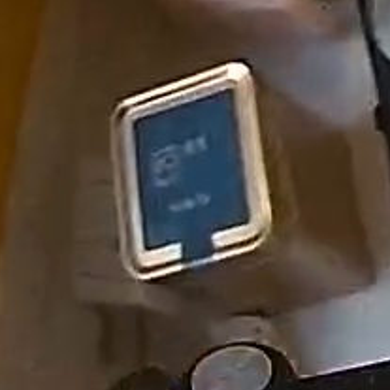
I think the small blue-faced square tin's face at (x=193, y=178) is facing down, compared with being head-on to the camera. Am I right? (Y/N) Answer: N
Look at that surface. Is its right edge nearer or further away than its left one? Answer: nearer
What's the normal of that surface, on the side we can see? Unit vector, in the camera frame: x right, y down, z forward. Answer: [-0.57, -0.23, -0.79]
